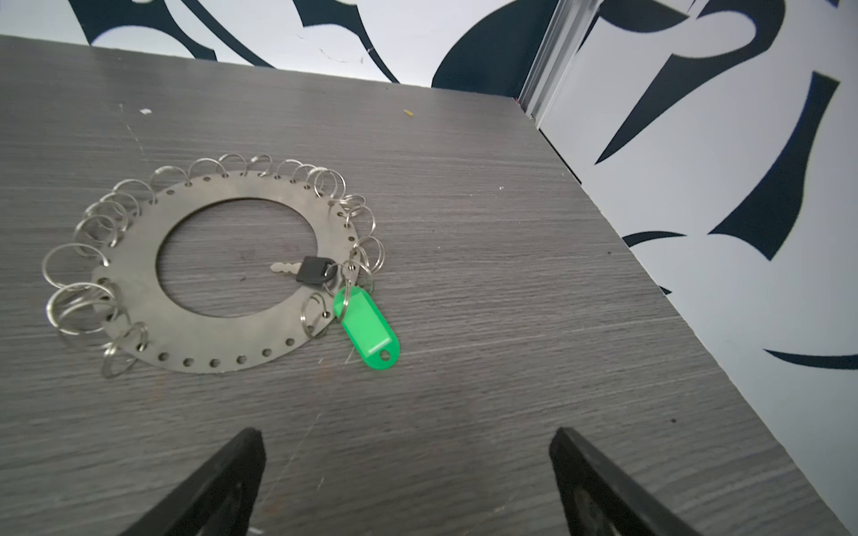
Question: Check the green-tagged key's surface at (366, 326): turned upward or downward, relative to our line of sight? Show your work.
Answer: Normal (right, down, forward): x=0.01, y=-0.51, z=-0.86
Result: upward

